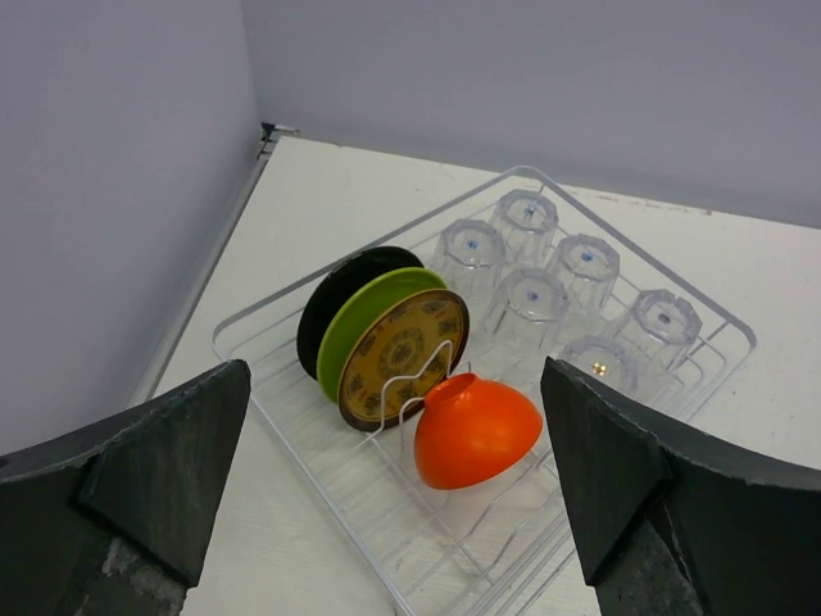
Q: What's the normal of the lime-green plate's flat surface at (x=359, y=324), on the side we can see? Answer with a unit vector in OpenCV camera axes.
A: (0.60, 0.31, -0.74)
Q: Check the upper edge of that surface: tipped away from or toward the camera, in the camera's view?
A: toward the camera
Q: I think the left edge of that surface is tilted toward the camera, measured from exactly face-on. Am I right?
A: yes
